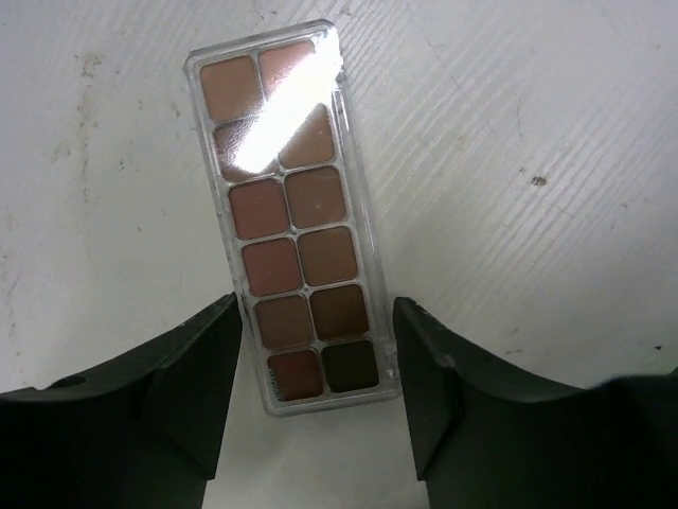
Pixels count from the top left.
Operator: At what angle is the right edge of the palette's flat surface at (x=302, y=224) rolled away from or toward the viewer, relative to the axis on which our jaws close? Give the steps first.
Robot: Normal (right, down, forward): (-0.06, 0.13, -0.99)
Line between the fingertips: (1.00, -0.01, -0.01)
Result: 3° toward the viewer.
